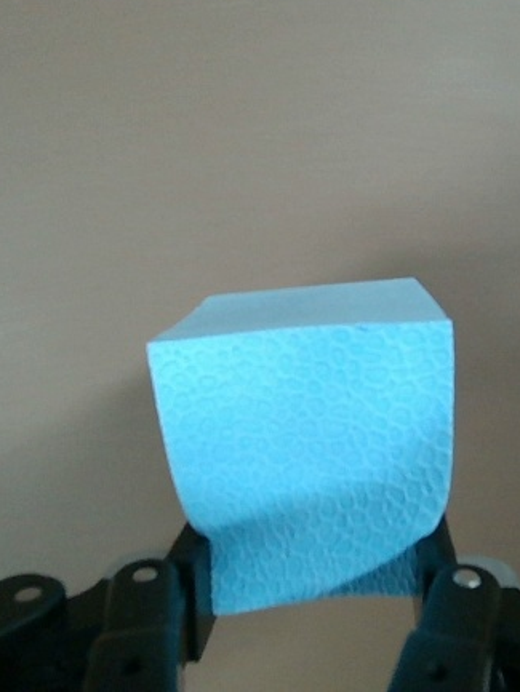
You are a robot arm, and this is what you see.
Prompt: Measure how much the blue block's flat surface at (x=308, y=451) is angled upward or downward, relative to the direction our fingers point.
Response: Downward by 8 deg.

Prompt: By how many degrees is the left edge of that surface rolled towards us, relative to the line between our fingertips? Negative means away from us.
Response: 2

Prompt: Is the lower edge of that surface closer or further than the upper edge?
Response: Further.

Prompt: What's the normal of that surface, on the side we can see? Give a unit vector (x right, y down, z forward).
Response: [-0.11, 0.27, -0.96]

